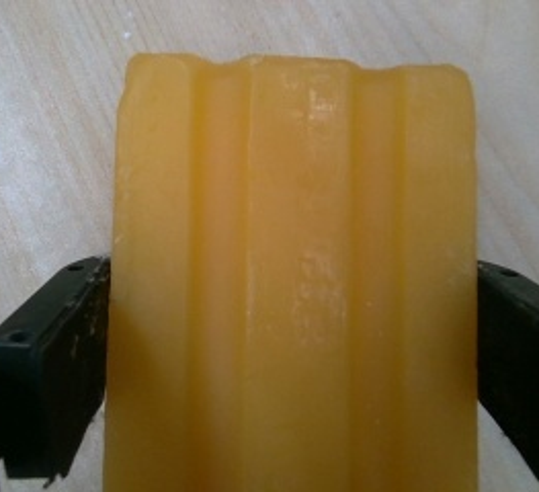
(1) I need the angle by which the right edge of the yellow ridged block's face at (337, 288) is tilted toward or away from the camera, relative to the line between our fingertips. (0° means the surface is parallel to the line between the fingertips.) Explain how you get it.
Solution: Normal (right, down, forward): [0.14, -0.05, -0.99]
Line between the fingertips: [1.00, 0.01, 0.07]
Result: 4 degrees away.
